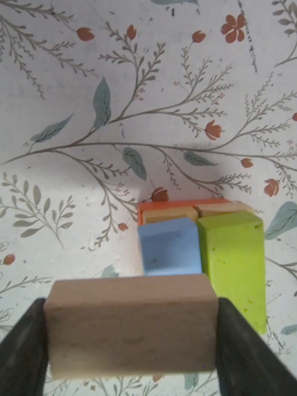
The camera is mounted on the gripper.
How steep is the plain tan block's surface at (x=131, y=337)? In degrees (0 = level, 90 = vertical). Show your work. Normal (right, down, forward): x=0.09, y=0.28, z=-0.96
Up: x=0.14, y=0.22, z=-0.97
Result: 5°
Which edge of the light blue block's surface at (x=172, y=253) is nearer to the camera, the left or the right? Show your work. Normal (right, down, forward): x=0.13, y=0.22, z=-0.97
Result: The left edge
